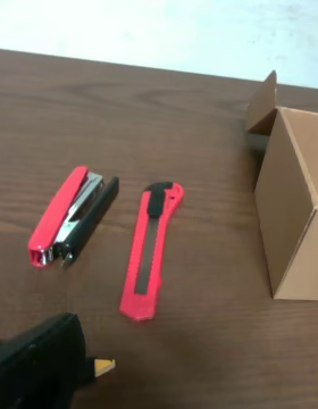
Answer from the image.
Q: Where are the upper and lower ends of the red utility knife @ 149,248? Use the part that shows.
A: 163,180 and 134,319
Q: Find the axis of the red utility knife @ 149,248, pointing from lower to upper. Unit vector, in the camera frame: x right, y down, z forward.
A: [0.13, -0.65, 0.75]
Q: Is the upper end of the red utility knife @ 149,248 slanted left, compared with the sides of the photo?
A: no
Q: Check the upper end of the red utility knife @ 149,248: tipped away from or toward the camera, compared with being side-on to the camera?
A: away
